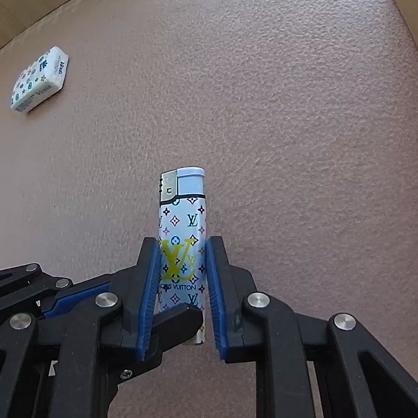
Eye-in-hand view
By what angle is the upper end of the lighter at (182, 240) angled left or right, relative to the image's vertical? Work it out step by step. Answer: Ends: upper (181, 166); lower (182, 313)
Result: Left by 1°.
